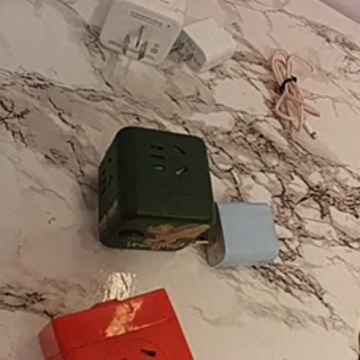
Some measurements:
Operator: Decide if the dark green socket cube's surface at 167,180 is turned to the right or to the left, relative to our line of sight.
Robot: Right.
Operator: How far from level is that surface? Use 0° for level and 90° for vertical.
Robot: 3 degrees.
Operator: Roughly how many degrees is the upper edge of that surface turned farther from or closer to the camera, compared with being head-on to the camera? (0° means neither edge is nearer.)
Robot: 25 degrees farther.
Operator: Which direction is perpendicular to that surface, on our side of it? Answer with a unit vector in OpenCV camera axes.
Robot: (0.40, -0.40, -0.83)
